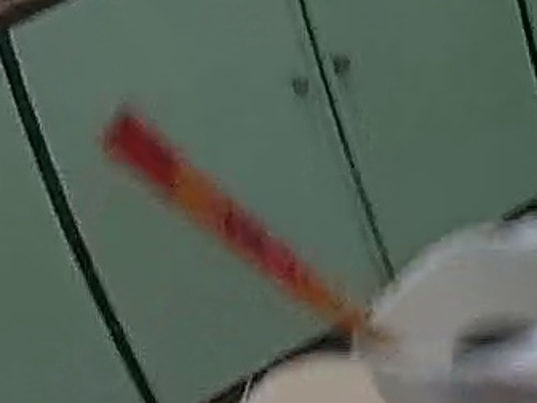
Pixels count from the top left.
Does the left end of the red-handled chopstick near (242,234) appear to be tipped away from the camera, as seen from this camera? no
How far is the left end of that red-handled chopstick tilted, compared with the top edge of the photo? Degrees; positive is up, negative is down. 39
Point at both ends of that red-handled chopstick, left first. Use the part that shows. (110,123) and (381,341)
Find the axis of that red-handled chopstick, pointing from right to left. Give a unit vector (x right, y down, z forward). x=-0.76, y=-0.60, z=-0.25
